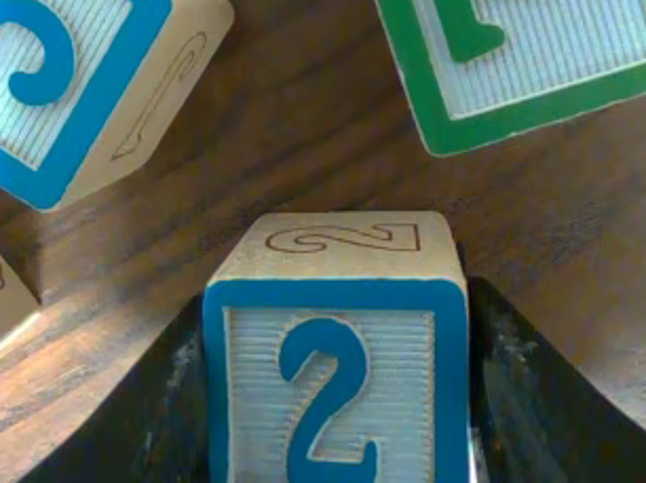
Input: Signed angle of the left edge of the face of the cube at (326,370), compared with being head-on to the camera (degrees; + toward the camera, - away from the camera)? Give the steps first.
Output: Normal (right, down, forward): (-0.08, 0.26, -0.96)
Result: -5
